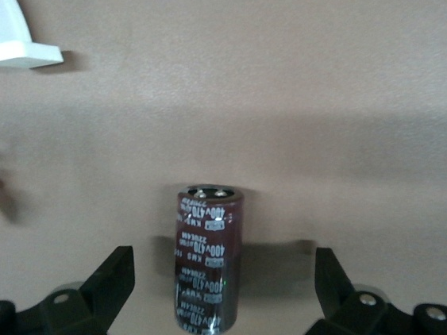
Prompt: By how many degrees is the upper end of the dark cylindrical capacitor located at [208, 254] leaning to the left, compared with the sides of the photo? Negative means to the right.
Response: -1

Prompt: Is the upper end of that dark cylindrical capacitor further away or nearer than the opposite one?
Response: nearer

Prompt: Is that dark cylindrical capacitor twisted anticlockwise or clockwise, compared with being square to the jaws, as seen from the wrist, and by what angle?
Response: clockwise by 3°

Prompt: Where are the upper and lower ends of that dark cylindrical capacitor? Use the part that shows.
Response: [209, 185] and [206, 334]

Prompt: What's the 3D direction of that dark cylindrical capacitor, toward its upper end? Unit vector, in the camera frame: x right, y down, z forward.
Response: x=0.02, y=-0.99, z=-0.17

